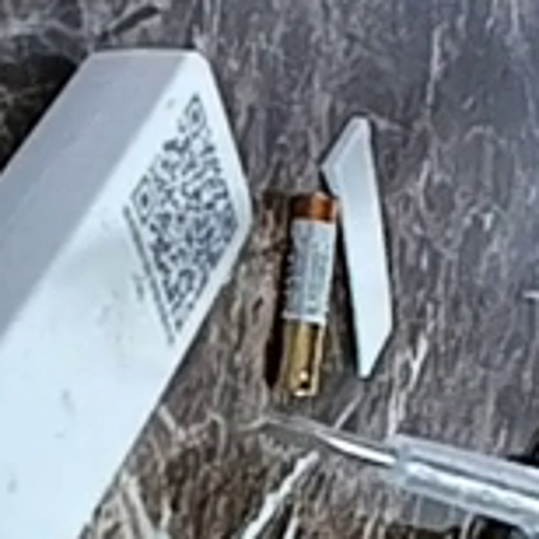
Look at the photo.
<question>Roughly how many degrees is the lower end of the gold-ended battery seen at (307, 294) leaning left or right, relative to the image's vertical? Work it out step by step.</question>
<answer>Ends: lower (296, 396); upper (315, 193)
Result: 5° left</answer>
